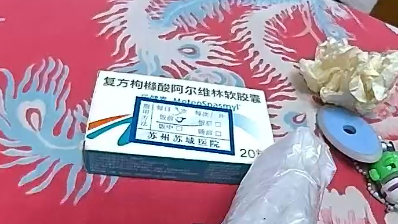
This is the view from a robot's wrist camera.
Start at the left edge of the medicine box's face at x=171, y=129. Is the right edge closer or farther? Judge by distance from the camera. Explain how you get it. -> Normal (right, down, forward): [0.21, -0.65, -0.73]
Result: farther
